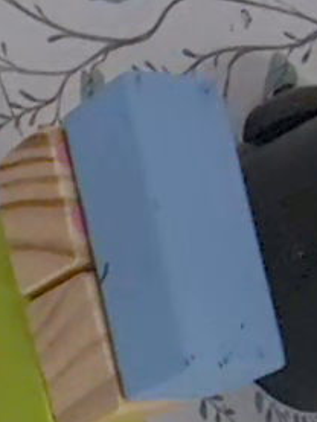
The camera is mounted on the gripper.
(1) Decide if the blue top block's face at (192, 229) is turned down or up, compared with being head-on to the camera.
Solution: Up
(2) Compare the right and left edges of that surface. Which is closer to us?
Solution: Left
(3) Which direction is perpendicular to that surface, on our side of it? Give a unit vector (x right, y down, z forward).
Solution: x=0.76, y=-0.42, z=-0.50
